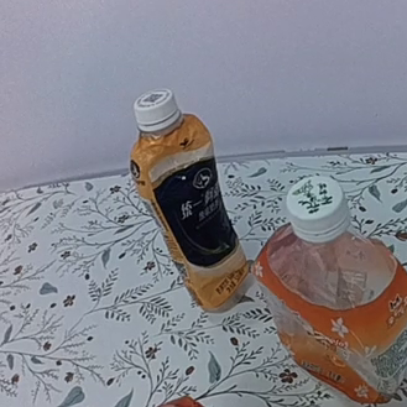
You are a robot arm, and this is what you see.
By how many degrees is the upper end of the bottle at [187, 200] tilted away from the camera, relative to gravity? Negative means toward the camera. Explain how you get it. Ends: upper [151, 91]; lower [231, 306]
Axis, lower to upper (right, down, forward): x=-0.29, y=-0.78, z=-0.55
Up: x=-0.25, y=-0.76, z=-0.60
Result: 4
